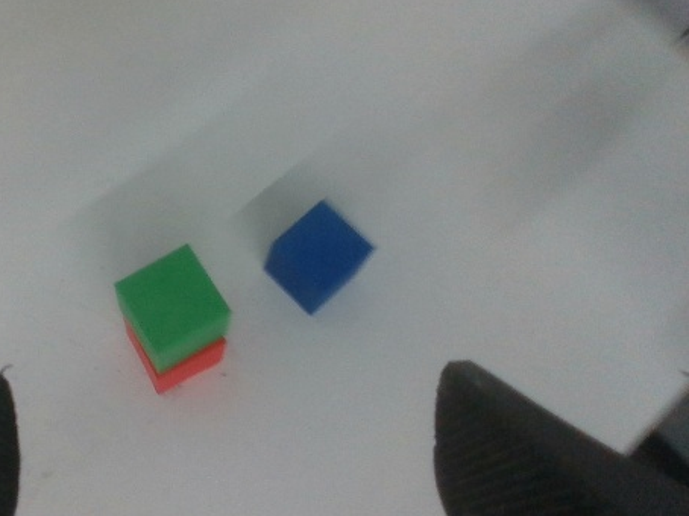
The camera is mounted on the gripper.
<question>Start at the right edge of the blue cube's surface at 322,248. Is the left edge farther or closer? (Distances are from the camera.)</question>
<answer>closer</answer>
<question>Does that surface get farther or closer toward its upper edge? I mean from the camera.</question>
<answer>farther</answer>
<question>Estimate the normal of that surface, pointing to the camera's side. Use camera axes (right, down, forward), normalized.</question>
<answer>(0.18, -0.35, -0.92)</answer>
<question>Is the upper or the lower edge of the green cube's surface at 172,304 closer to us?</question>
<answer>the lower edge</answer>
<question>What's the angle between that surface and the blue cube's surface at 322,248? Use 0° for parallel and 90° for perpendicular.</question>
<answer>2°</answer>
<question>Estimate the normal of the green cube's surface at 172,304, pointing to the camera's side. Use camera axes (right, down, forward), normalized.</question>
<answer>(0.20, -0.37, -0.91)</answer>
